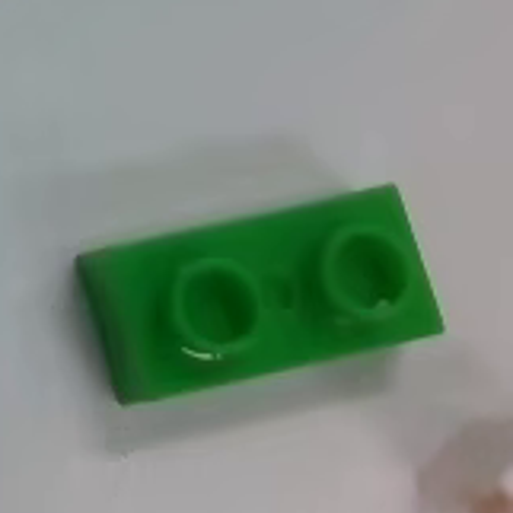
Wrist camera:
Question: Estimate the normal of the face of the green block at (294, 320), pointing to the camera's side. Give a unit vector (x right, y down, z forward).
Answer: [0.35, -0.13, -0.93]

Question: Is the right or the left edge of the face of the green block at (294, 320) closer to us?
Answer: Left.

